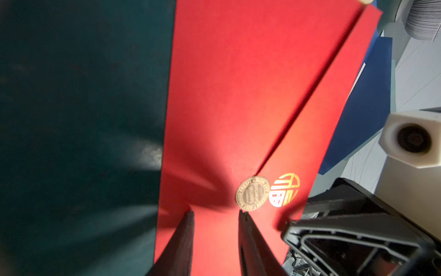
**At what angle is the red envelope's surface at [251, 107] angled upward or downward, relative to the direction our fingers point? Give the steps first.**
Normal (right, down, forward): x=0.33, y=0.42, z=-0.85
Fingers: x=-0.02, y=-0.48, z=0.88
Result: upward by 2 degrees

